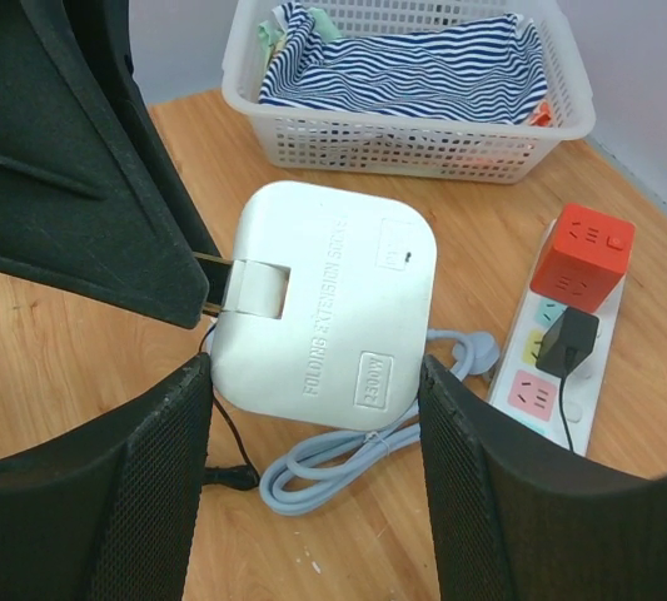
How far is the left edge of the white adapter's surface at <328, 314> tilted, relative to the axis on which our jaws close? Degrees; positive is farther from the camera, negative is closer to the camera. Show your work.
Normal (right, down, forward): x=0.06, y=-0.28, z=-0.96
Line between the fingertips: x=1.00, y=0.00, z=-0.01
Result: -4

